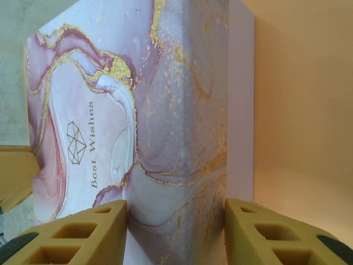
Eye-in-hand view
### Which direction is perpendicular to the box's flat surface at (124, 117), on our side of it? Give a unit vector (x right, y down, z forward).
[-0.63, 0.07, -0.77]

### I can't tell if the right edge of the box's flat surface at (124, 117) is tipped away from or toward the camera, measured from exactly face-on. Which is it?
toward the camera

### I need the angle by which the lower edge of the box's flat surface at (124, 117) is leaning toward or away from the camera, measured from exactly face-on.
2° away from the camera

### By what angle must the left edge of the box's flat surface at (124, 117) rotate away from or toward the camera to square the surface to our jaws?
turn it 39° toward the camera

